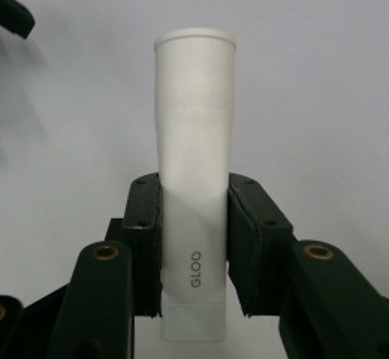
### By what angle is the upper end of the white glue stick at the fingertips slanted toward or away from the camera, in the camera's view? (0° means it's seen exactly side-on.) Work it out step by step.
Ends: upper column 194, row 28; lower column 193, row 341
Axis, lower to upper (right, down, forward): x=0.00, y=-1.00, z=0.00
Result: toward by 1 degree

